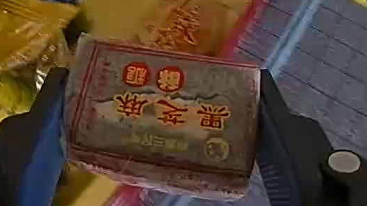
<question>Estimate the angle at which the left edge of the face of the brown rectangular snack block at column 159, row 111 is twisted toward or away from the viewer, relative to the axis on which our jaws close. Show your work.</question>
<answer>Normal (right, down, forward): (-0.01, -0.29, -0.96)
Line between the fingertips: (1.00, -0.01, 0.06)
Result: away by 4°</answer>
